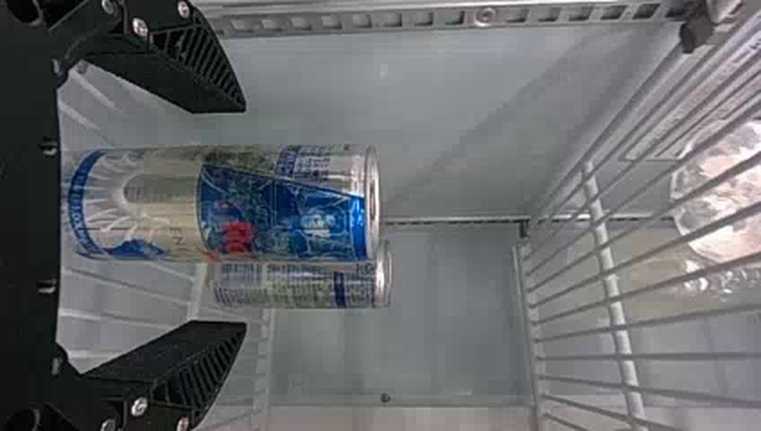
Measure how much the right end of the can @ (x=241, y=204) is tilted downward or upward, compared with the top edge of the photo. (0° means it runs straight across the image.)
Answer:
1° upward
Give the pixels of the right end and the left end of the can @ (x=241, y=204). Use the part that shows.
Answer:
(x=379, y=201) and (x=63, y=208)
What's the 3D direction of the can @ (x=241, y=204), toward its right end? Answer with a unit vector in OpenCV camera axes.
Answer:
[1.00, -0.02, -0.02]
